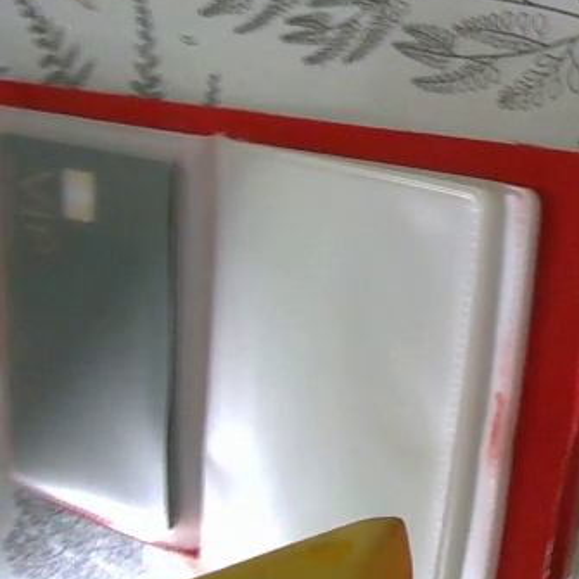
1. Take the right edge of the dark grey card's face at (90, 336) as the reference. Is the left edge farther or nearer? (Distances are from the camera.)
farther
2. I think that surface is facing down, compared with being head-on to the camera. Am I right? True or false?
true
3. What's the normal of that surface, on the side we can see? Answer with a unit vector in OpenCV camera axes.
(-0.66, 0.14, -0.73)
